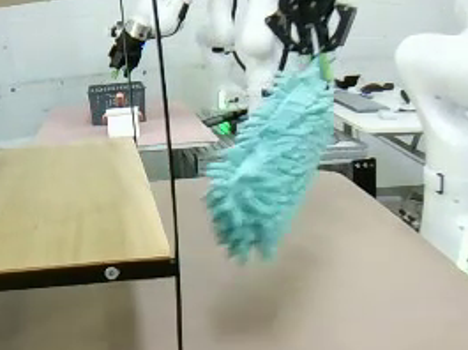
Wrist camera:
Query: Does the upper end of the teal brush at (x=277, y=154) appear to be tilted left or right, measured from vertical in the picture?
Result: right
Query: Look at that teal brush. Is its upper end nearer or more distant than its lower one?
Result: more distant
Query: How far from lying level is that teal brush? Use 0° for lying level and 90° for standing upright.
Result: 27°
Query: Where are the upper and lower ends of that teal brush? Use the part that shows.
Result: (x=327, y=57) and (x=223, y=250)
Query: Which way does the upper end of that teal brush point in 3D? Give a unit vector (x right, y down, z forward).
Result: [0.40, -0.64, 0.66]
